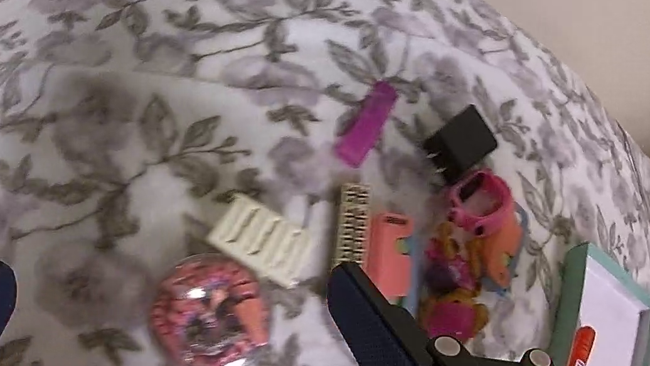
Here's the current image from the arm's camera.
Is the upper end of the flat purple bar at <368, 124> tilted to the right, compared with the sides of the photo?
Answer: yep
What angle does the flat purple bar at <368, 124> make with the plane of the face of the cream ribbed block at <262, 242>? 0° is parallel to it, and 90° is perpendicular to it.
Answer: 5°
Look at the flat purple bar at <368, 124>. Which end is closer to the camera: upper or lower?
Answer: lower
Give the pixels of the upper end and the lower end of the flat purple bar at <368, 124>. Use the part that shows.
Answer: <391, 84> and <343, 163>
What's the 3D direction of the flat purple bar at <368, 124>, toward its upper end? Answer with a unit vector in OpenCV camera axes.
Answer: [0.51, -0.73, 0.45]
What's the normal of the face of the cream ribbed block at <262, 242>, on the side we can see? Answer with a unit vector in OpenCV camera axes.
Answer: [0.30, -0.43, -0.85]
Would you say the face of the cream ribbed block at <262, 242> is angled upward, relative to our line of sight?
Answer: yep
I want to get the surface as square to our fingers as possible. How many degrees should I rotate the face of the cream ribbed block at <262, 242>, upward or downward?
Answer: turn it 44° down
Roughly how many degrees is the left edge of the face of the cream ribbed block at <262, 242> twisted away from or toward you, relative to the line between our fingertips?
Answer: 4° away
